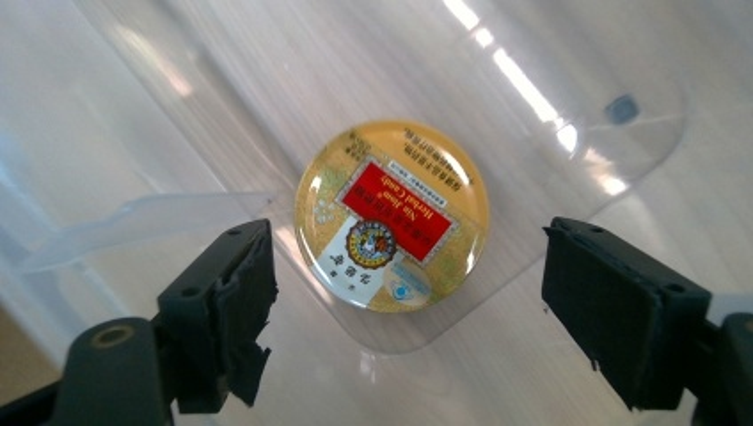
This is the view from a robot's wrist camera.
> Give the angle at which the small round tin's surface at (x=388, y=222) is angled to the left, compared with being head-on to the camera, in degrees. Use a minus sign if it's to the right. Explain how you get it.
Normal (right, down, forward): (-0.07, 0.08, -0.99)
Result: 3
